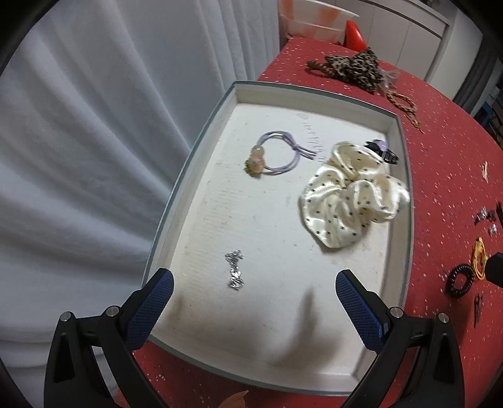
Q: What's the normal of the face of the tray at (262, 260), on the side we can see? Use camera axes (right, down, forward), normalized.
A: [-0.12, -0.36, -0.92]
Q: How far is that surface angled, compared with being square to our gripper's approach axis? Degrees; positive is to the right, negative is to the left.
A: -9
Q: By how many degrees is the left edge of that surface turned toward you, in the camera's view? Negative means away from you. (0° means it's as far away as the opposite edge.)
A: -4
